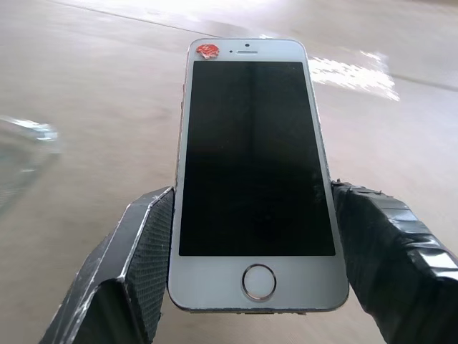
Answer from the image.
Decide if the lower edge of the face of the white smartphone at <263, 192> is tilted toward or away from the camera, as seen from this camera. Toward
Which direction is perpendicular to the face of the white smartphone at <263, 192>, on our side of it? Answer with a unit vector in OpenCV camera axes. (-0.01, -0.47, -0.88)
